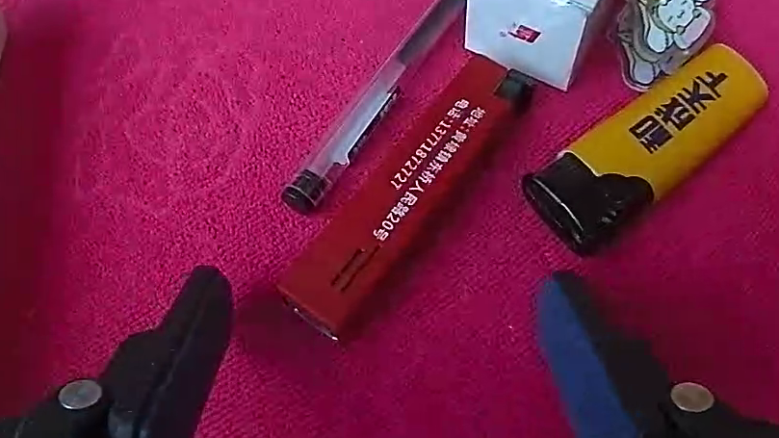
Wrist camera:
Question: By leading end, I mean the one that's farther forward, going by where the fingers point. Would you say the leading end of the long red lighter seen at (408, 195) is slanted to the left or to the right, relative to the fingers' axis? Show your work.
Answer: Ends: upper (511, 69); lower (303, 318)
Axis, lower to upper (right, down, forward): [0.61, -0.73, 0.32]
Fingers: [-0.02, -0.39, 0.92]
Result: To the right.

